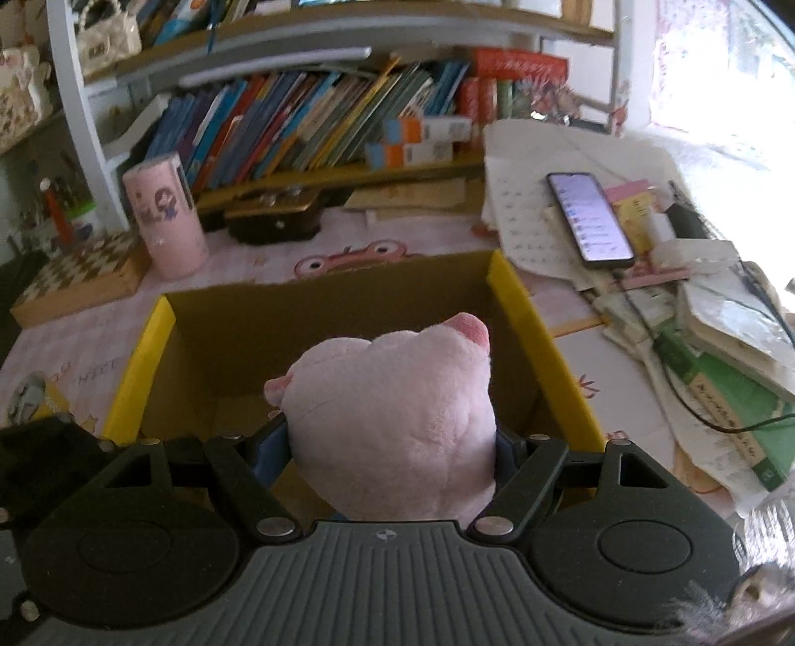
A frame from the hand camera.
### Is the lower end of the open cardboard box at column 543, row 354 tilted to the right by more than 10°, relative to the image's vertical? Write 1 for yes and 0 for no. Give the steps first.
Ends: lower column 589, row 457; upper column 488, row 254
Result: 1

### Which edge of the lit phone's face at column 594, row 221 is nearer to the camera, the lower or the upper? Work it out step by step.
Normal (right, down, forward): (-0.14, -0.46, -0.88)
Result: lower

